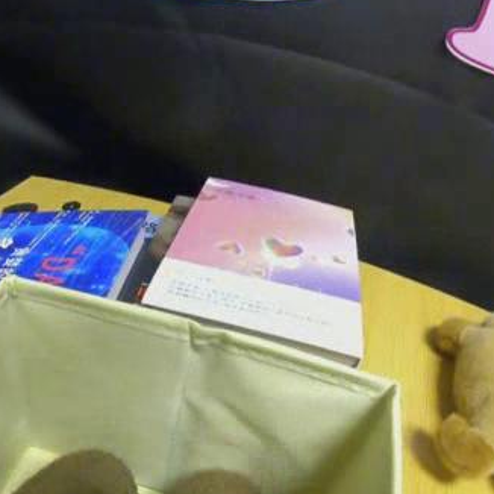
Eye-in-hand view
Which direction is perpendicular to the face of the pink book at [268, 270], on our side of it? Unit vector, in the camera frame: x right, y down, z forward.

x=0.18, y=-0.82, z=-0.54

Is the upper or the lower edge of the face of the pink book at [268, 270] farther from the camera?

The upper edge

